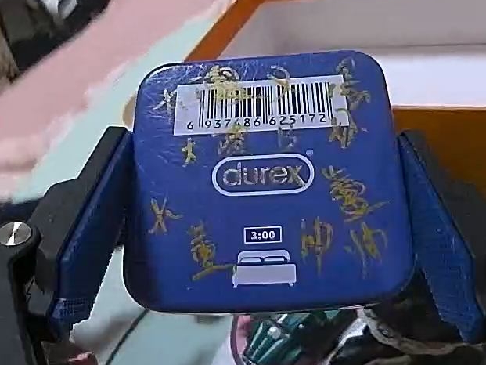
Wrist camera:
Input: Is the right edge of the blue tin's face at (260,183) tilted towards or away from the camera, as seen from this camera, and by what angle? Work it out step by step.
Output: Normal (right, down, forward): x=-0.09, y=-0.26, z=-0.96
Result: Towards by 3 degrees.
